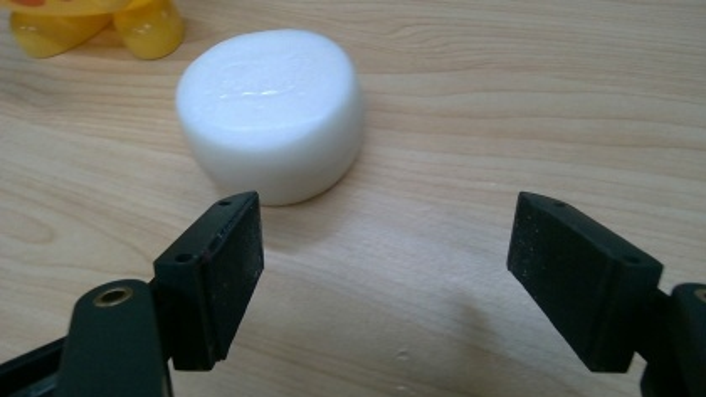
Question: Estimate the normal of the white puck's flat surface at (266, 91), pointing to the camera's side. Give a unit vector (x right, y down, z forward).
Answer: x=-0.04, y=-0.50, z=-0.87

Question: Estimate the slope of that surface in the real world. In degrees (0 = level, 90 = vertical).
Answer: 2°.

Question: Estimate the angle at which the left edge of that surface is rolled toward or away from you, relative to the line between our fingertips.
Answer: 2° away from me.

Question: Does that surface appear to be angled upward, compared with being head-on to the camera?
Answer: Yep.

